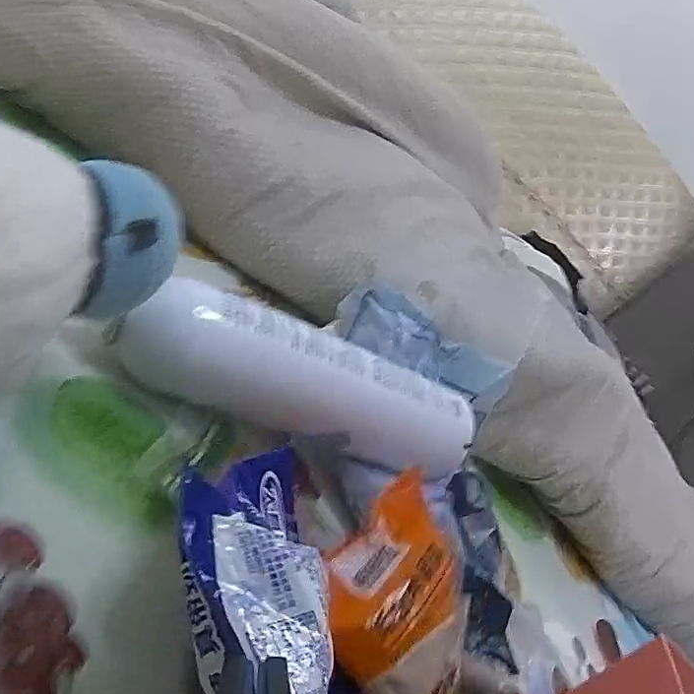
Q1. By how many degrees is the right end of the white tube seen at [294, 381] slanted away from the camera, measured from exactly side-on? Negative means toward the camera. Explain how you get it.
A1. Ends: right [469, 446]; left [117, 322]
Axis, left to right (right, down, forward): x=0.79, y=0.32, z=0.52
Result: 31

